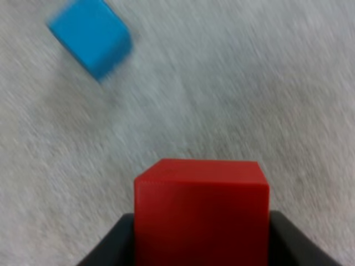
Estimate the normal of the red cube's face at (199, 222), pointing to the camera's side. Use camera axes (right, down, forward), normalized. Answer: [-0.07, 0.16, -0.98]
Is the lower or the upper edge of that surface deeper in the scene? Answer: the lower edge
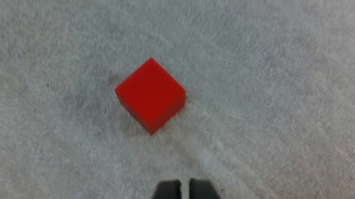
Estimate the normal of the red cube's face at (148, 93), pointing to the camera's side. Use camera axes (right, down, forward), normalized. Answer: [0.03, -0.29, -0.96]
